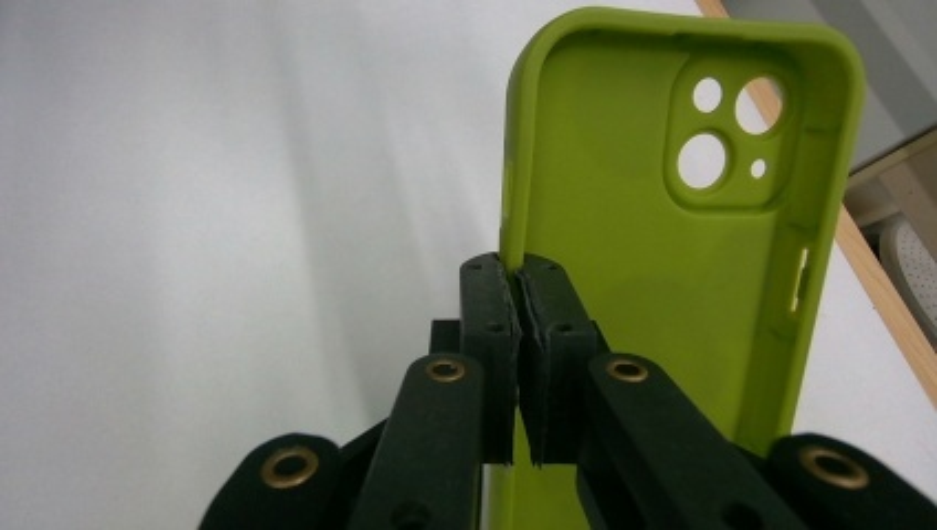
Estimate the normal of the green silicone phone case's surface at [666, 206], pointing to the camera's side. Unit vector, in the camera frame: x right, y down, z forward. (0.15, 0.23, -0.96)
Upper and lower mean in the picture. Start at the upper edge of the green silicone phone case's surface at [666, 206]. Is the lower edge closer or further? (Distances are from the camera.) Further.
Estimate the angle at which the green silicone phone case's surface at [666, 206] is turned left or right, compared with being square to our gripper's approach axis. Right by 8°.
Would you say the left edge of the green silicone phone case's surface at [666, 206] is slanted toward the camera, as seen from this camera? Yes.
